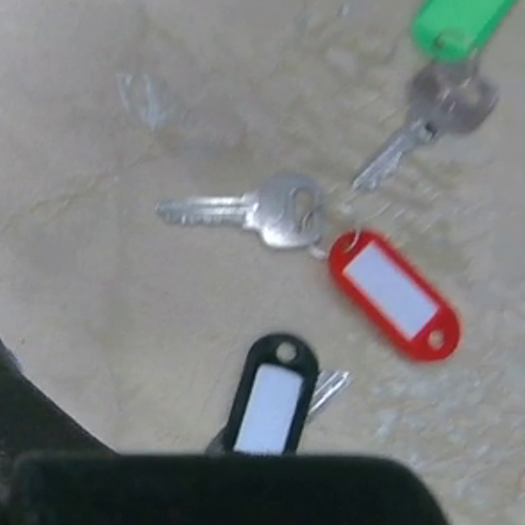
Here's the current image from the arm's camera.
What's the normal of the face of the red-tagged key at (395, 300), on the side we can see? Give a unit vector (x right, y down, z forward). x=0.34, y=-0.11, z=-0.94
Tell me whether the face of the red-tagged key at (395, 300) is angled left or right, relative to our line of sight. right
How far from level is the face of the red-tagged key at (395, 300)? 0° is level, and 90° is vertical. 7°
